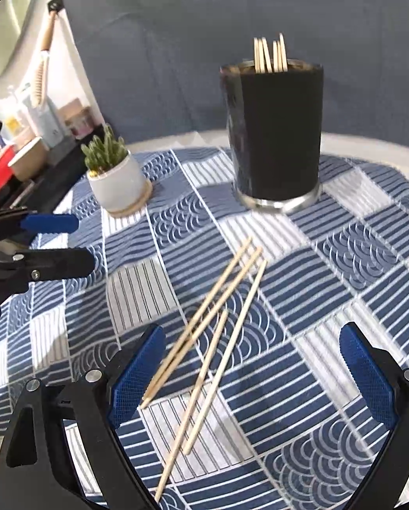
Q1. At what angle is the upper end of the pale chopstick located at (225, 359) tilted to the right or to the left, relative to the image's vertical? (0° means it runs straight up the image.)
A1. 22 degrees right

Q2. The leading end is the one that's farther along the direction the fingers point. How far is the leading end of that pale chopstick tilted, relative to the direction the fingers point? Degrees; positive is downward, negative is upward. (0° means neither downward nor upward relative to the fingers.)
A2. -43

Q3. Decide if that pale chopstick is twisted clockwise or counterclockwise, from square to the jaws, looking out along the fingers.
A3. CW

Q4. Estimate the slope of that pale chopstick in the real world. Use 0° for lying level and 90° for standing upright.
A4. 1 degree

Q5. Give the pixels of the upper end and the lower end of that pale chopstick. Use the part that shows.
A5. (264, 260) and (185, 455)

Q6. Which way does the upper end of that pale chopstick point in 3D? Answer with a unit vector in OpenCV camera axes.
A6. (0.43, -0.79, 0.45)

